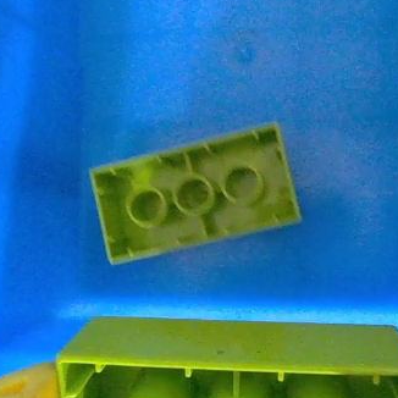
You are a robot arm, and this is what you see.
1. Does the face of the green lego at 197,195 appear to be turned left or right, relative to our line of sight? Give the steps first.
Normal (right, down, forward): x=-0.23, y=-0.04, z=-0.97
Result: Left.
